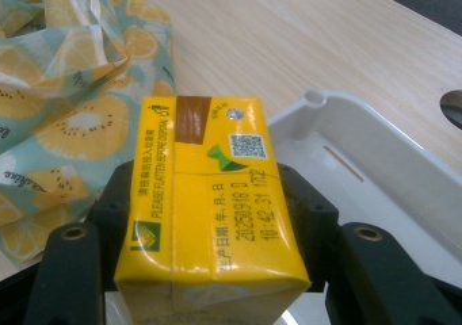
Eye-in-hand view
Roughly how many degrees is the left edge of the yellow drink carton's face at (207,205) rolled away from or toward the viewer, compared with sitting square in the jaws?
2 deg away from the viewer
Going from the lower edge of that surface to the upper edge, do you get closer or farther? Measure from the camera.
farther
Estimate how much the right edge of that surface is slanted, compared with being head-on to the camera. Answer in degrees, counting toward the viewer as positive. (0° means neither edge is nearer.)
-5
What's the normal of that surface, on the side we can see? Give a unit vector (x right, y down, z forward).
x=0.13, y=-0.57, z=-0.81
